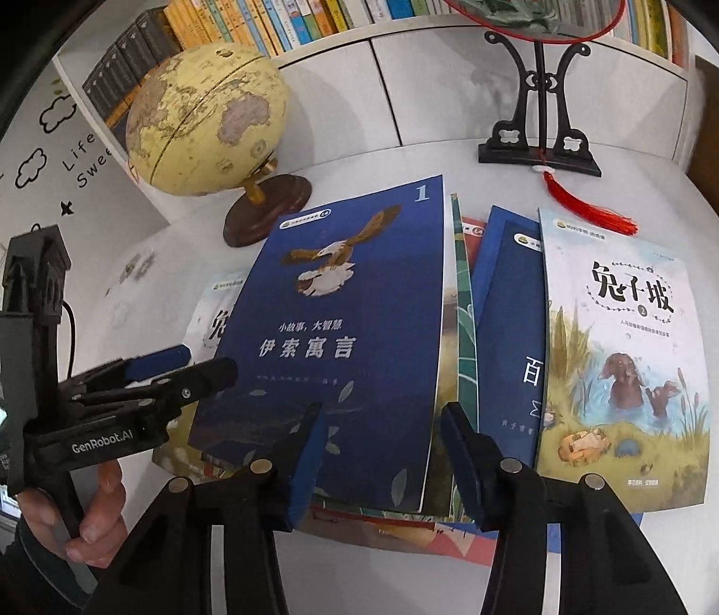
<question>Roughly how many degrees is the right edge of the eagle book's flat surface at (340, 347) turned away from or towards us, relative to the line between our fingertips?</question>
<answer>20° towards us</answer>
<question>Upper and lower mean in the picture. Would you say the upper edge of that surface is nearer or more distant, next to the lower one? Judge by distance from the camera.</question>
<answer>more distant</answer>
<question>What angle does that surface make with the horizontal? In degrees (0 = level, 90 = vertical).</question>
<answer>5°</answer>
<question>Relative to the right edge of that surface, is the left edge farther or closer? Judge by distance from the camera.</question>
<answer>farther</answer>
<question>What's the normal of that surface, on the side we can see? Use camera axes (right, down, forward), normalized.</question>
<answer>(-0.40, -0.55, -0.73)</answer>
